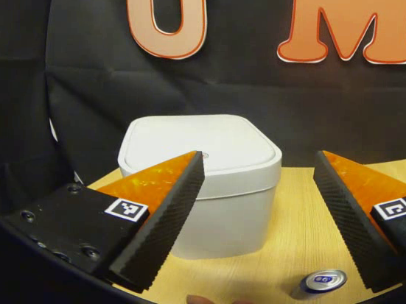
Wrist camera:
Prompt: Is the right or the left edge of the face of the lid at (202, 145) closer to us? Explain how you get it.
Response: Normal (right, down, forward): [-0.08, -0.84, -0.53]
Result: Right

